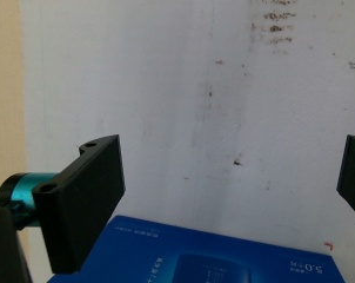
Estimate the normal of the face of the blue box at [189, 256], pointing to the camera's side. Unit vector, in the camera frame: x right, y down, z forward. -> [0.10, -0.97, -0.24]
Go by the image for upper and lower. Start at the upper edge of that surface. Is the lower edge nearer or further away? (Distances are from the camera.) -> nearer
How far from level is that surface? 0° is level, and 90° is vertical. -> 89 degrees
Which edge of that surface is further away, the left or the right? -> the right edge
